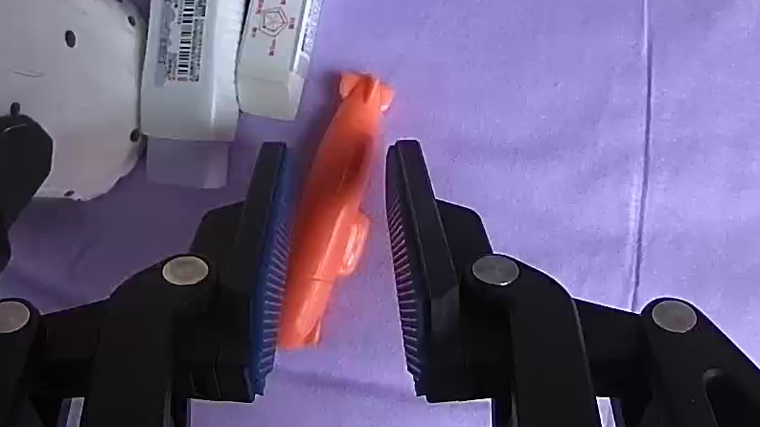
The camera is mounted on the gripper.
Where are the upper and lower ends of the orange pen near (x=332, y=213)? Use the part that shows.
(x=367, y=74) and (x=295, y=350)
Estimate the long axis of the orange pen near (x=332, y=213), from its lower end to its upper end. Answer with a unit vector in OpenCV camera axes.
x=0.24, y=-0.97, z=-0.03
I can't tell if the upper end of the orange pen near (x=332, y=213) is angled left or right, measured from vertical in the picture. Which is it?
Right
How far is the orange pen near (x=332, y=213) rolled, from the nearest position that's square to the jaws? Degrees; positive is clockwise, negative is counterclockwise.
16
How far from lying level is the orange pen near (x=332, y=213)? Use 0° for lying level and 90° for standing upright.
2°
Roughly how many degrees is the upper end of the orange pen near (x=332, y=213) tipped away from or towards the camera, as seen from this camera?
Towards by 3°
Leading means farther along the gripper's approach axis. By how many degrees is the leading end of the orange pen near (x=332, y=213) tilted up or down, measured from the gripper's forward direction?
Up by 58°
